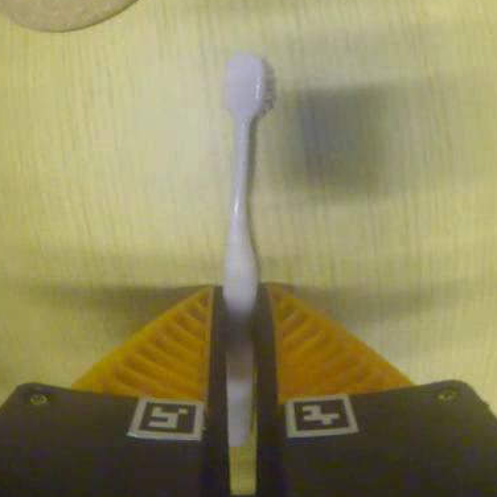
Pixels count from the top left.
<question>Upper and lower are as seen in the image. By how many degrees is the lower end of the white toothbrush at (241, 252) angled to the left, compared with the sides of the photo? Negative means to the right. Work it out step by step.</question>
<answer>Ends: lower (236, 446); upper (243, 53)
Result: 1</answer>
